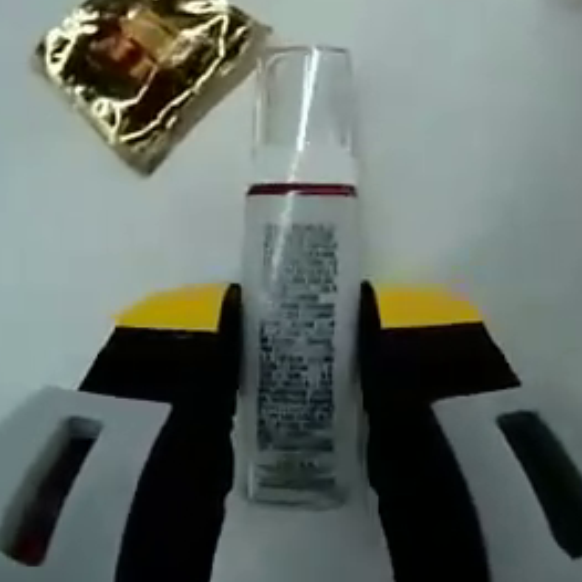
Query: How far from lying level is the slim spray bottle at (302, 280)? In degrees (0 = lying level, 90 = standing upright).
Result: 8°
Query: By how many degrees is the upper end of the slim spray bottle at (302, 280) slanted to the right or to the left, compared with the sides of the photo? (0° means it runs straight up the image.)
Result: 1° to the right
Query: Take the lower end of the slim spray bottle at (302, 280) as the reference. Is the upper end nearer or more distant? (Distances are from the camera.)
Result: More distant
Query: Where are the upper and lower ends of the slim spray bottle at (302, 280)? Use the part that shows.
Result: (306, 45) and (295, 509)
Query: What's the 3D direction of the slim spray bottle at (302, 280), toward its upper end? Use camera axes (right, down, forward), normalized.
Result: [0.03, -0.99, 0.14]
